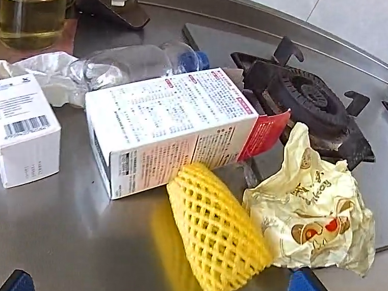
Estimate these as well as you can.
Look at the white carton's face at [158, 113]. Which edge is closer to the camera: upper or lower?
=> The lower edge.
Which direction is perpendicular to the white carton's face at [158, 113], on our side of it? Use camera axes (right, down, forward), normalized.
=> x=0.18, y=-0.63, z=-0.76
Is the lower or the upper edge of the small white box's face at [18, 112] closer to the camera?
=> The lower edge.
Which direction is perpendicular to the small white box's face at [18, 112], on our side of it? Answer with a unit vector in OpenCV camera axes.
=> x=0.34, y=-0.66, z=-0.66
